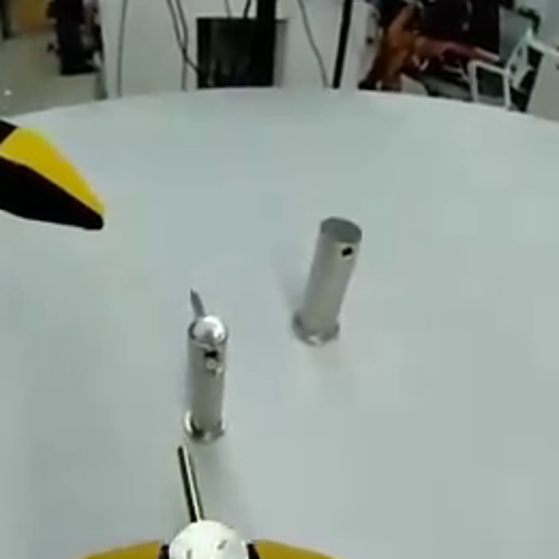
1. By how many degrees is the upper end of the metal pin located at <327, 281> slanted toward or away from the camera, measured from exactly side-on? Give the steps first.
Ends: upper <342, 219>; lower <310, 343>
Axis, lower to upper (right, down, forward): x=0.13, y=-0.76, z=-0.64
Result: Toward the camera by 39°.
